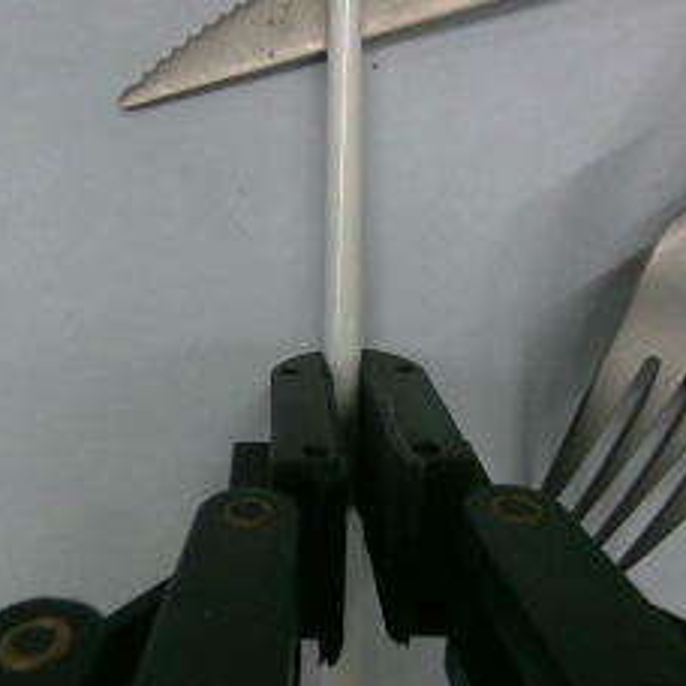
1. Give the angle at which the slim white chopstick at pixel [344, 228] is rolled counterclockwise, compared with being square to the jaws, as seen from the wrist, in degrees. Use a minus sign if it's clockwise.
0
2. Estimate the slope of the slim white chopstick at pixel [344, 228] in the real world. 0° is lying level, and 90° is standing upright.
2 degrees
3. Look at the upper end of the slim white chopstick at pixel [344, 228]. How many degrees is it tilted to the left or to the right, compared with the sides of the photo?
right by 1 degree
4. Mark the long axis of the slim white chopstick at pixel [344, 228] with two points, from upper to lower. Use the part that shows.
[347, 0] and [341, 431]
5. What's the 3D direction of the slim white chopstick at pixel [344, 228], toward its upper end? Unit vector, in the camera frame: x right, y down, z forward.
(0.01, -1.00, -0.09)
